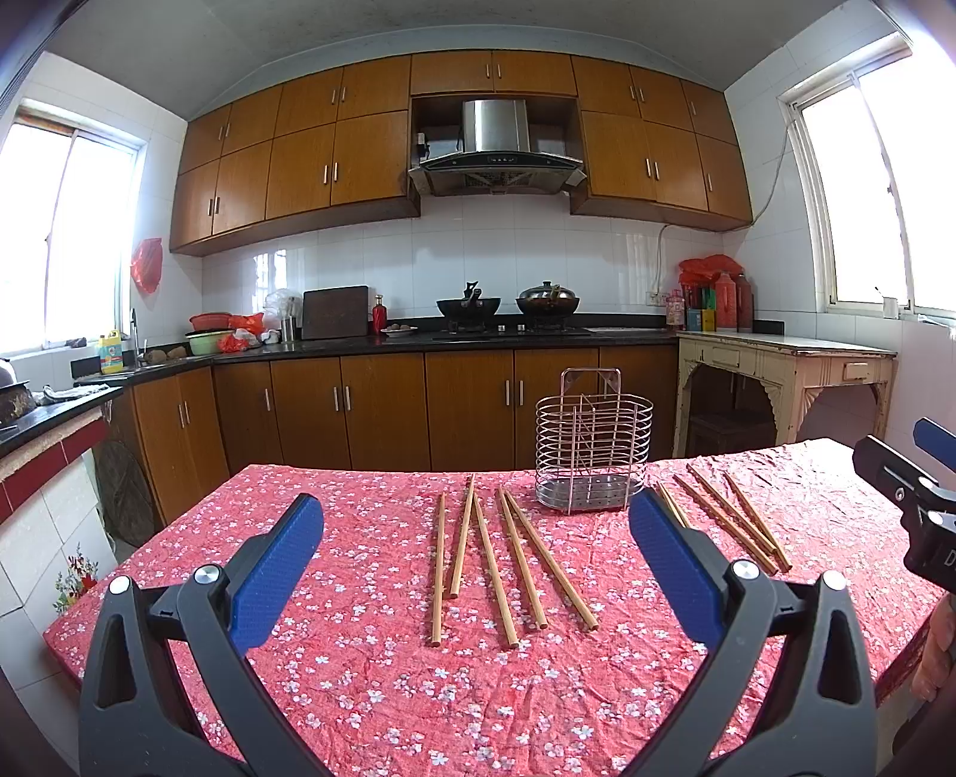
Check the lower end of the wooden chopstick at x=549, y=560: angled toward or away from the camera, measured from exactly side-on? Toward.
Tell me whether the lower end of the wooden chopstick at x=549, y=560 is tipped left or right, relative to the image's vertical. Right.
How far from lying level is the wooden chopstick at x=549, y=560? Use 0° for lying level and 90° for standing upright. 0°.
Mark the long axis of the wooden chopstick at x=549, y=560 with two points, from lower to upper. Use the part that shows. x=596, y=629 and x=503, y=489
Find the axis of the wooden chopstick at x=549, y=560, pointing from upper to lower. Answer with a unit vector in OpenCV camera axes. (0.21, 0.18, -0.96)
